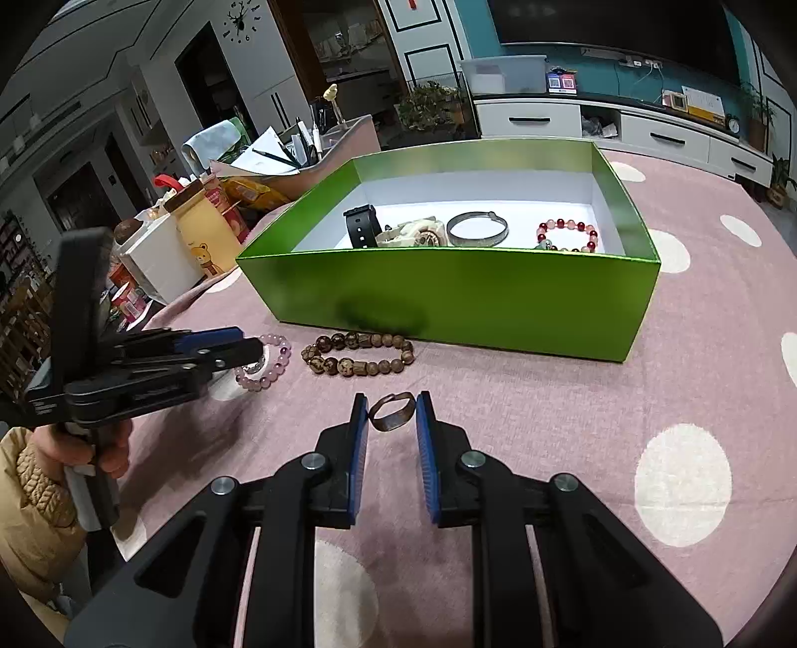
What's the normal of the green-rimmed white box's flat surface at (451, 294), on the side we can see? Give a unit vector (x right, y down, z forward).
(-0.35, 0.74, -0.57)
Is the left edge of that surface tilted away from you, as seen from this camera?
yes
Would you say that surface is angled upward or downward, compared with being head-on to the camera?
down
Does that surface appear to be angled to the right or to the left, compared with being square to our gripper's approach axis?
left
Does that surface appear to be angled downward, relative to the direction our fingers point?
yes
